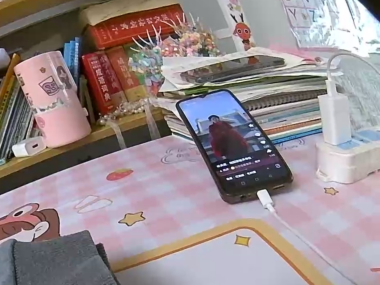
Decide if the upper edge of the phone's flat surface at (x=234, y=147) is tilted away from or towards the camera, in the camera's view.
away
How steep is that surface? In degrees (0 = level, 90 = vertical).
26°
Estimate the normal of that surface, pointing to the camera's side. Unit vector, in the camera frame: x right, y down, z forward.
[-0.18, -0.73, -0.66]
